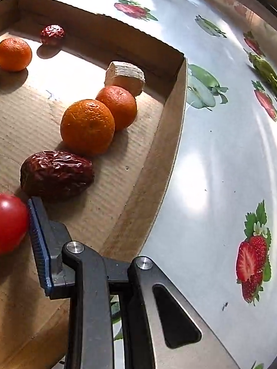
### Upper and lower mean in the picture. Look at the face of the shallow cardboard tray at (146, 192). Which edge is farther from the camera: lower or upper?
upper

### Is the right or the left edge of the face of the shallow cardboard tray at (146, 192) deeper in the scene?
left

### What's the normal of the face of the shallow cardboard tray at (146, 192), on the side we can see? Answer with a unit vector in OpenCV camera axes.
[-0.73, -0.58, -0.37]

